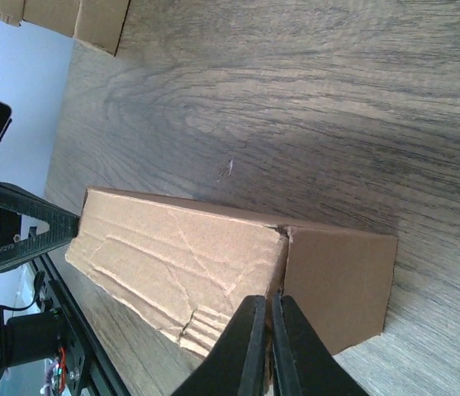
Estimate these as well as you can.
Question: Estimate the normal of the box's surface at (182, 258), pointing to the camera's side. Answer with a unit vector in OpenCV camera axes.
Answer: (-0.71, -0.28, -0.64)

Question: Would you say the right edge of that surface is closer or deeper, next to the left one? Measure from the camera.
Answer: closer

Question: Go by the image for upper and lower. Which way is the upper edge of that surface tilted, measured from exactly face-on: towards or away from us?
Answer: away from us

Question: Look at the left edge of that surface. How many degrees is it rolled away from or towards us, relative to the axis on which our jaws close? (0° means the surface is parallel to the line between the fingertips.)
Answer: away from us by 40°

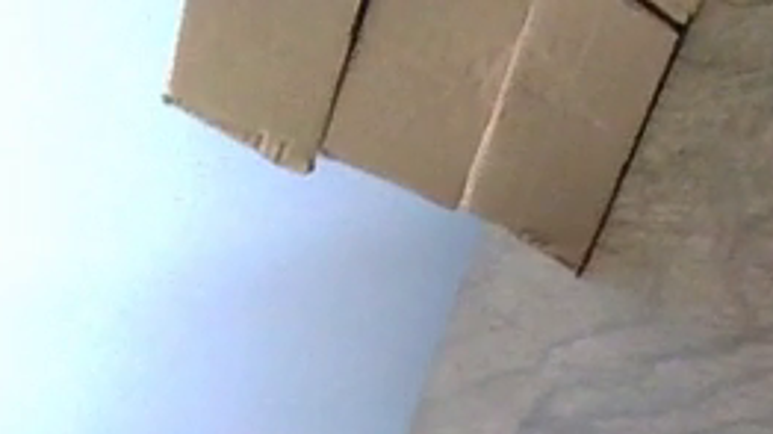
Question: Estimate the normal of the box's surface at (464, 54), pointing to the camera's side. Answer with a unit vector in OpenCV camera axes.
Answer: (0.06, 0.10, -0.99)

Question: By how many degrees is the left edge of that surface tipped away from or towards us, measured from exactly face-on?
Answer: towards us by 7°

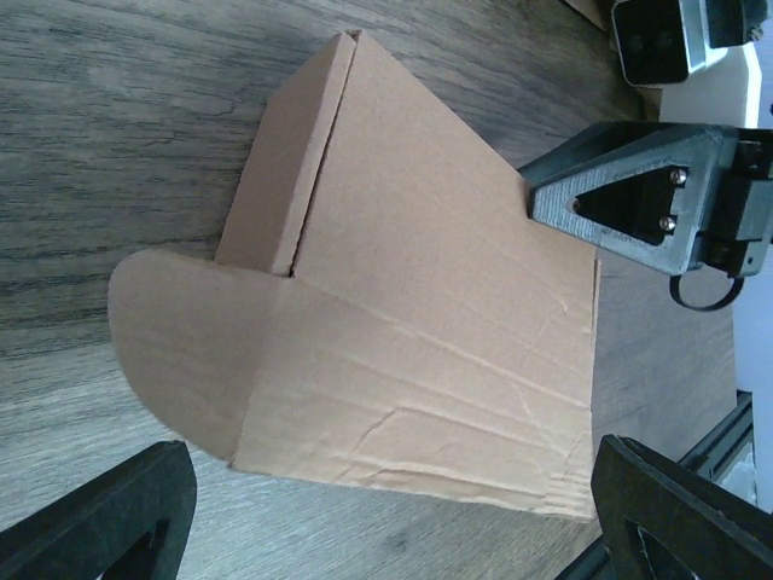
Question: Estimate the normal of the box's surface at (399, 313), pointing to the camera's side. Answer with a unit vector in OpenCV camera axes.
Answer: (0.67, -0.09, -0.74)

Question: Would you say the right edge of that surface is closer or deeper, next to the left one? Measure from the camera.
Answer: deeper

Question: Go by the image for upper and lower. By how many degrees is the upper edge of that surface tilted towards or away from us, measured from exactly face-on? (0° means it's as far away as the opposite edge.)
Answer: away from us by 4°

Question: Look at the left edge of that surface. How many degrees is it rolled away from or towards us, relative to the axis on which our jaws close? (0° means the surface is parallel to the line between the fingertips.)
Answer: towards us by 43°

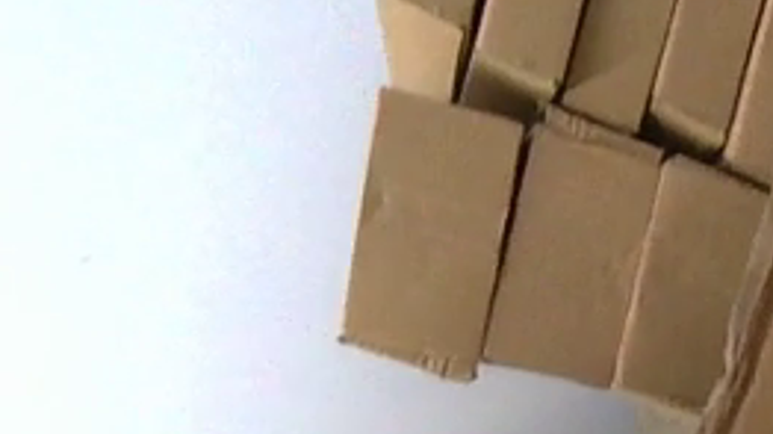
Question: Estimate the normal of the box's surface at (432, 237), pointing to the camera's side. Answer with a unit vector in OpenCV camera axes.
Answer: (0.05, -0.04, -1.00)

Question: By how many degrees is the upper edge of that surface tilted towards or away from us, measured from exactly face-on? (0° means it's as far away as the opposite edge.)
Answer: away from us by 1°

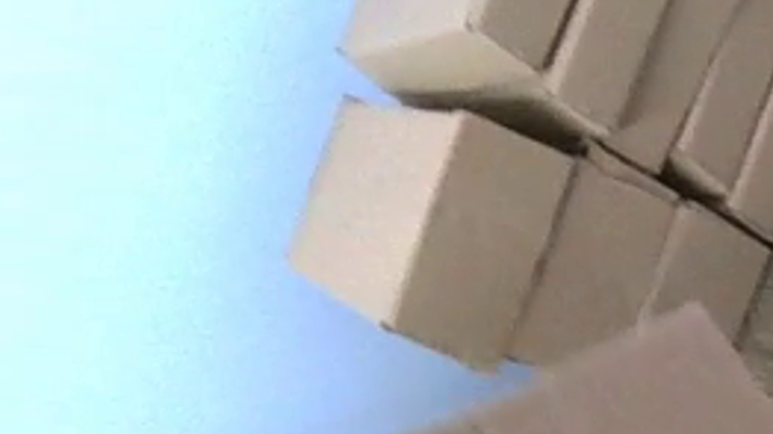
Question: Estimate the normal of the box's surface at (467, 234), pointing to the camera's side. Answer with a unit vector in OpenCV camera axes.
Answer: (0.31, 0.10, -0.95)

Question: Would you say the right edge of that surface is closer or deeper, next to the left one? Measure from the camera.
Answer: deeper

